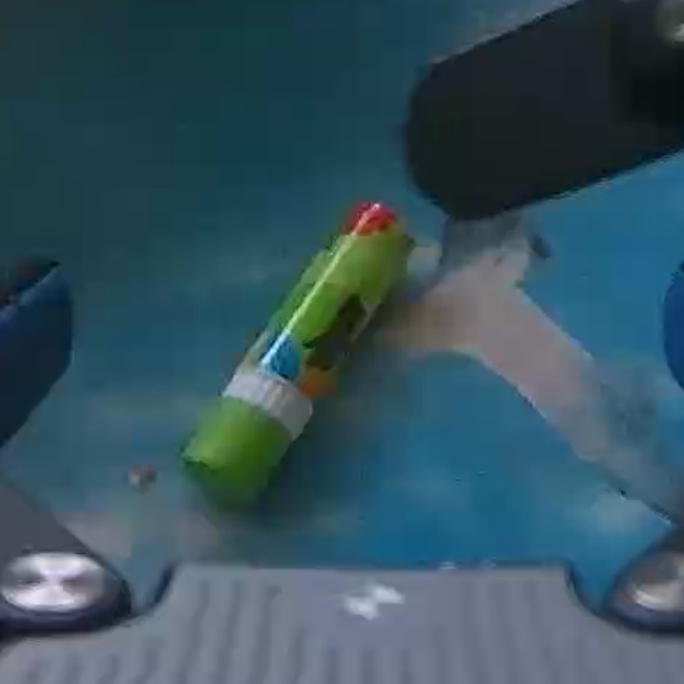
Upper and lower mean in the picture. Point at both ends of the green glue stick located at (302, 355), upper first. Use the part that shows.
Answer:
(393, 209) and (209, 500)
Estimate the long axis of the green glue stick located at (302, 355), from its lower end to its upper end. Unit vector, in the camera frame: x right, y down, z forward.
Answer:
[0.47, -0.78, 0.41]
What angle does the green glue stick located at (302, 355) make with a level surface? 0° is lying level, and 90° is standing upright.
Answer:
4 degrees
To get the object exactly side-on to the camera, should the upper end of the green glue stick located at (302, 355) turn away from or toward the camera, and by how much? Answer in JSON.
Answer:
{"turn": "toward", "degrees": 23}
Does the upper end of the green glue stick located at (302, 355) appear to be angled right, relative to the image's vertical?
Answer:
Yes
